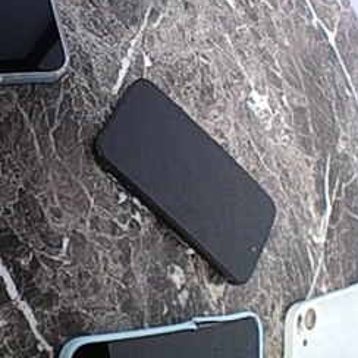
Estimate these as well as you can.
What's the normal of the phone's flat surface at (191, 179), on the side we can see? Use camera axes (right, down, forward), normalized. (0.59, -0.24, -0.77)
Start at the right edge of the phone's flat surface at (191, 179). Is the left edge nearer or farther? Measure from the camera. nearer
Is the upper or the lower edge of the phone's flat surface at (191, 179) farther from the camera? upper
